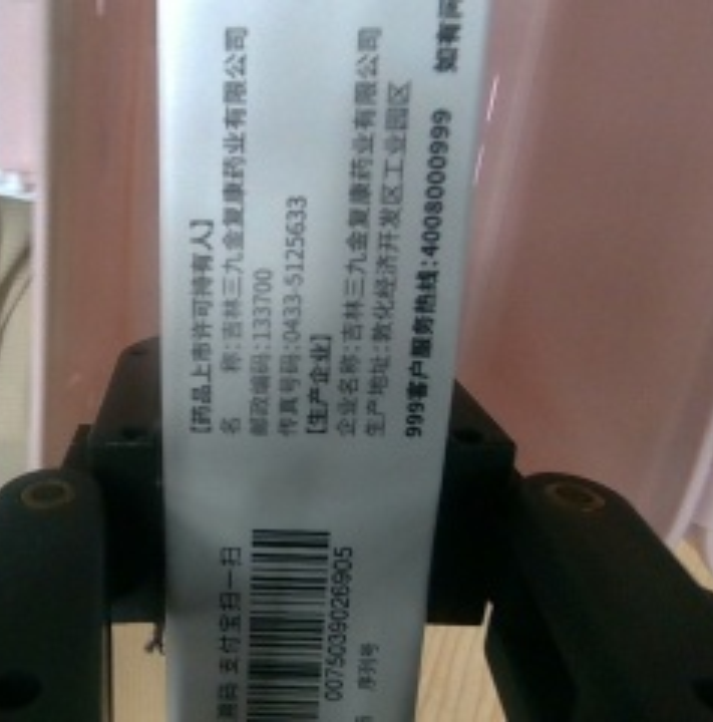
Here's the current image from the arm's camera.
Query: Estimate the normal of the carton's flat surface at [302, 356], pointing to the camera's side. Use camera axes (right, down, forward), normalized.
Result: [0.18, 0.30, -0.94]
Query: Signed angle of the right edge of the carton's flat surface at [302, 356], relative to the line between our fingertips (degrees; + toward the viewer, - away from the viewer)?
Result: 2
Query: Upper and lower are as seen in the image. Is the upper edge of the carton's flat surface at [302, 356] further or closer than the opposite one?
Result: closer
